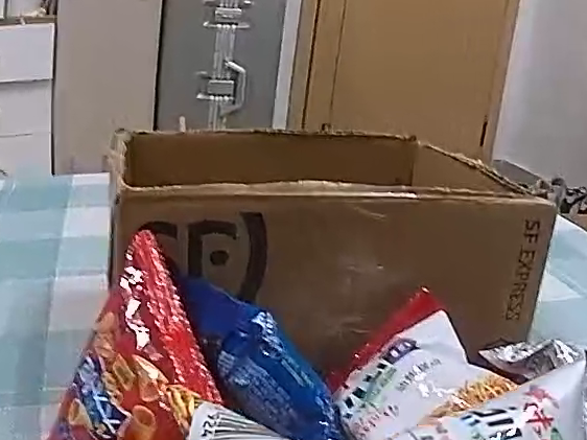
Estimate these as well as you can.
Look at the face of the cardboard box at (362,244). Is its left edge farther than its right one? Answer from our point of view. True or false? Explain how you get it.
Normal (right, down, forward): (0.23, 0.29, -0.93)
Result: False.
